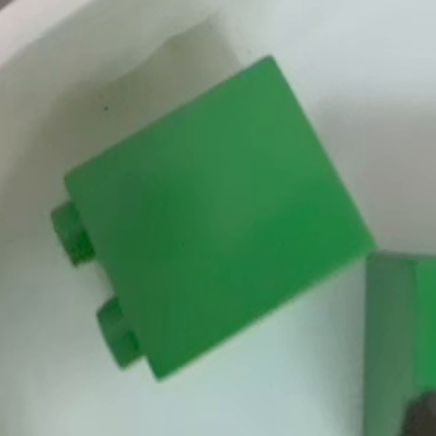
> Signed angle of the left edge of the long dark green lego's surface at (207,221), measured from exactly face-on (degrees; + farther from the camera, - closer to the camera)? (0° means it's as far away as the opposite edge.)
-3
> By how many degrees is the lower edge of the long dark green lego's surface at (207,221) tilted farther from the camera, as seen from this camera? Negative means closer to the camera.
-1
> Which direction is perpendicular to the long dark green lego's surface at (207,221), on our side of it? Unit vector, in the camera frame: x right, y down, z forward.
[0.06, -0.02, -1.00]
